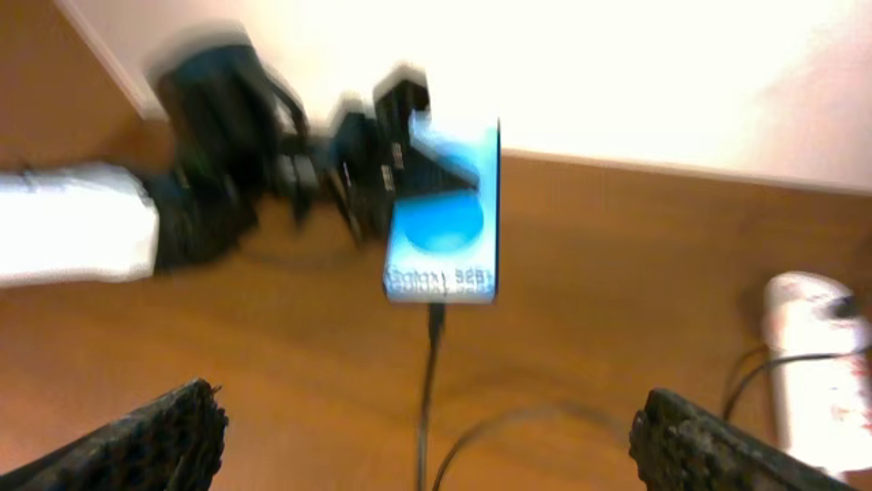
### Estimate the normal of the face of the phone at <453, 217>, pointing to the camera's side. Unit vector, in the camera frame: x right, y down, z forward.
(-0.11, -0.52, -0.85)

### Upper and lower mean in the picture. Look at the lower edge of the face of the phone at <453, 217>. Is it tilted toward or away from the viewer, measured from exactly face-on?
toward the viewer

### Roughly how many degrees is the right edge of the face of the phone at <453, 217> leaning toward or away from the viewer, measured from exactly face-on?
5 degrees toward the viewer

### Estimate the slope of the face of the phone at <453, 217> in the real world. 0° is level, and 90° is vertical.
8 degrees

